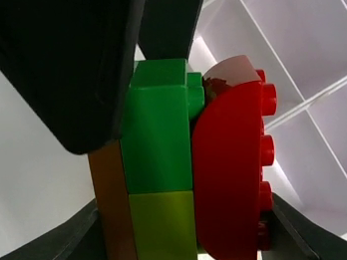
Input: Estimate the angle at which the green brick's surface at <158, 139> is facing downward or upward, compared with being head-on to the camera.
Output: down by 24 degrees
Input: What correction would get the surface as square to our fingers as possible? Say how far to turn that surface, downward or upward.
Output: turn it down by 25 degrees
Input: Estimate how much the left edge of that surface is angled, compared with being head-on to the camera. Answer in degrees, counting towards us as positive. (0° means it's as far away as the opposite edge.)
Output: -4
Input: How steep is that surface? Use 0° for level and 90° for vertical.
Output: 32 degrees
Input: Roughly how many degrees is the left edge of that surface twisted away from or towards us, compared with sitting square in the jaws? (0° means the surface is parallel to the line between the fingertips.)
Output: 0 degrees
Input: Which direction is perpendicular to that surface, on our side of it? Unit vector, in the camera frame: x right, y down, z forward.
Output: [-0.04, 0.38, -0.92]
